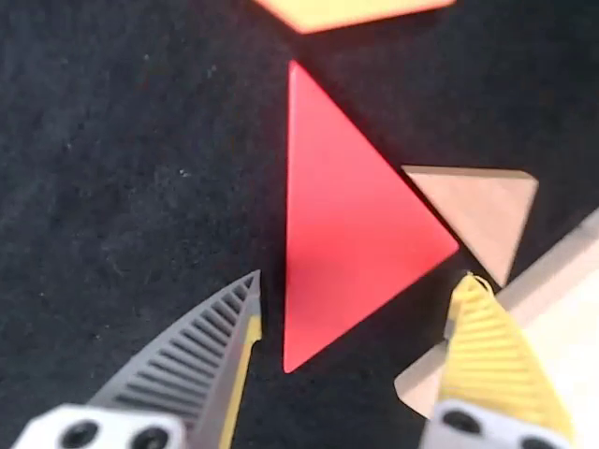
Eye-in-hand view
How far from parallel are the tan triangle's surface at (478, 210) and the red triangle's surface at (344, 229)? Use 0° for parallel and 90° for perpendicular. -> 3°
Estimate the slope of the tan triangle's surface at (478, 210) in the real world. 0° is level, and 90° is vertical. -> 3°
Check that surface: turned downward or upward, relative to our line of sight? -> downward
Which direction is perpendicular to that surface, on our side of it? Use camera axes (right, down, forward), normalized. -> (0.01, 0.45, -0.89)
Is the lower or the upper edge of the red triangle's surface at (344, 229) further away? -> the lower edge
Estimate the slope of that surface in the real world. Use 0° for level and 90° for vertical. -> 1°
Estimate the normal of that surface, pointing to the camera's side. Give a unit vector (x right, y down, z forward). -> (0.03, 0.42, -0.91)
